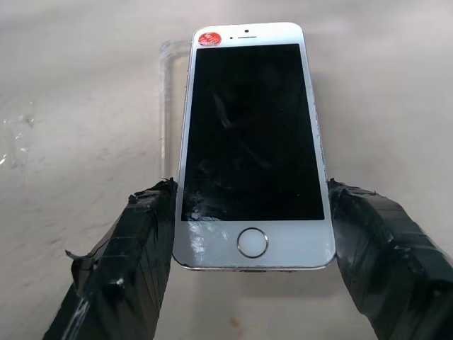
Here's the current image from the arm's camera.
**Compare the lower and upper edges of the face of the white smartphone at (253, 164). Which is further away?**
the upper edge

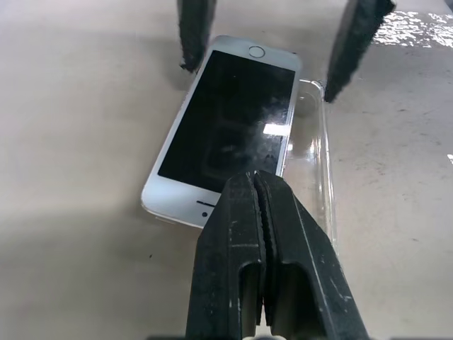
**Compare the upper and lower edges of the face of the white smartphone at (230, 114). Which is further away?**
the upper edge

